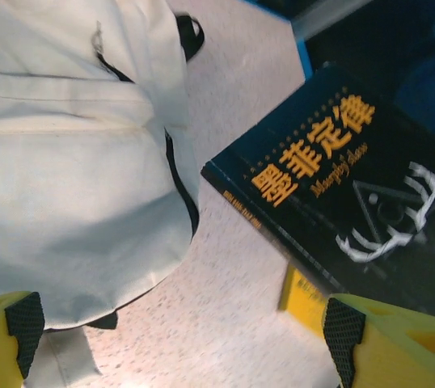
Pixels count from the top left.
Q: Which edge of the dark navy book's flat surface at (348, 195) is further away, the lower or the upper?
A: upper
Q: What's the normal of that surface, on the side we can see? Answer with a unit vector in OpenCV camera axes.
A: [0.06, -0.30, -0.95]
